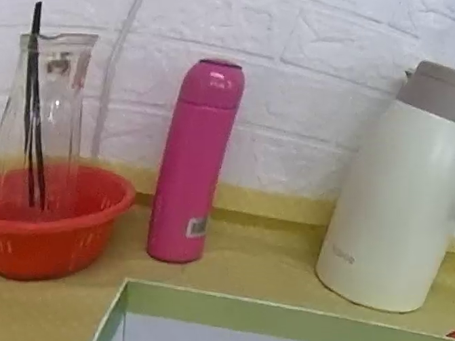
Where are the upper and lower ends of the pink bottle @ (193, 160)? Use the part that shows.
(224, 61) and (171, 262)
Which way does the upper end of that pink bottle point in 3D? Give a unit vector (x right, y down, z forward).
x=0.23, y=-0.96, z=-0.18
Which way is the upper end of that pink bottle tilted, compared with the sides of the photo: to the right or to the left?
right
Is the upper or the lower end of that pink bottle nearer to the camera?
upper
